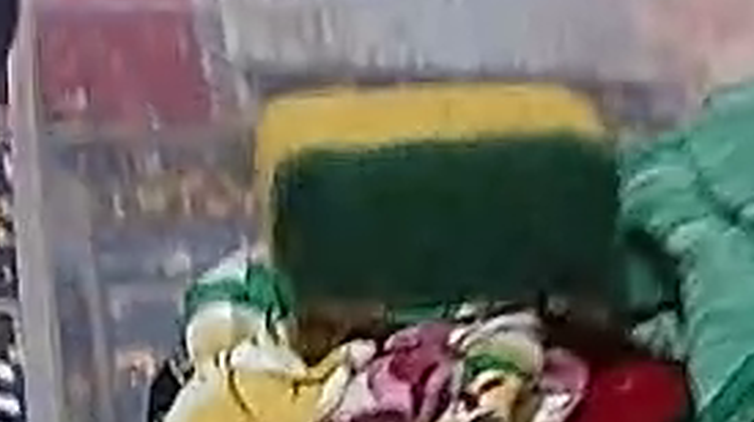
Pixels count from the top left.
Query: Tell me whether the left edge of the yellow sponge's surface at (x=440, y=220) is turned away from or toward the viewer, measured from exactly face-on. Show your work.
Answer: Normal (right, down, forward): [0.15, 0.47, -0.87]
Result: toward the viewer
